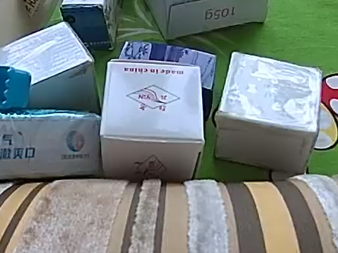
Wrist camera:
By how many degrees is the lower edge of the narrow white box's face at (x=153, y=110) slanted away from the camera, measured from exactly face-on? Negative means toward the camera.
-37
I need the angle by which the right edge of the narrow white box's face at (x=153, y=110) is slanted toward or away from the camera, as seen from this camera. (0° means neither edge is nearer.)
away from the camera by 3°
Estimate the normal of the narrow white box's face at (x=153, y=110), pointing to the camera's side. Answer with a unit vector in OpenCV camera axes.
(0.08, -0.57, -0.82)
